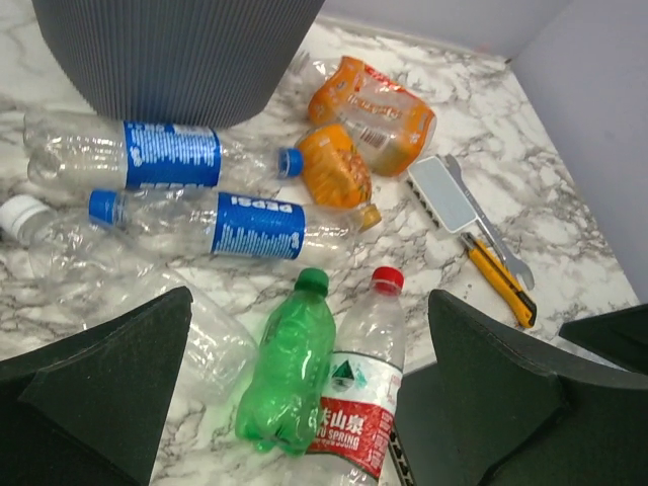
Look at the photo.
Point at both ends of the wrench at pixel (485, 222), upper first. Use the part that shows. (444, 157) and (528, 290)
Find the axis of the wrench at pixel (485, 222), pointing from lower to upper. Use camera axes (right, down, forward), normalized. (-0.48, -0.86, 0.17)
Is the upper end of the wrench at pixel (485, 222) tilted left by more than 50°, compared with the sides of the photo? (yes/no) no
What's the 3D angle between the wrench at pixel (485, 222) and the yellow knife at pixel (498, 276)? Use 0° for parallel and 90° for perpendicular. 8°
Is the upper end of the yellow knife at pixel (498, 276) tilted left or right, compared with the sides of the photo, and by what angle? left by 39°
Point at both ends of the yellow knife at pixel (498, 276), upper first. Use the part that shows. (463, 232) and (536, 323)
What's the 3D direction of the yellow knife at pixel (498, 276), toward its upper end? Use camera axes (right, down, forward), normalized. (-0.60, -0.79, 0.12)
